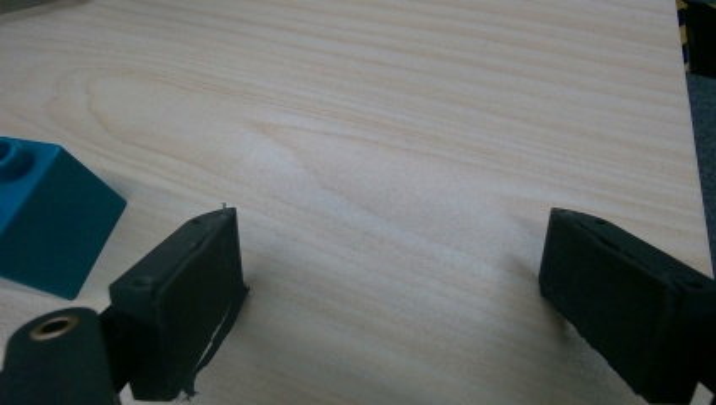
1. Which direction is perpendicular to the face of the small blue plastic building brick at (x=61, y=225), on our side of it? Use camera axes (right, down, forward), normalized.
(0.98, 0.16, -0.07)
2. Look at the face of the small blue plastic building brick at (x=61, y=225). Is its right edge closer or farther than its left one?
farther
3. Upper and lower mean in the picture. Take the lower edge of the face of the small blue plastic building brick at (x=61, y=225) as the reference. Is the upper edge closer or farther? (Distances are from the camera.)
closer
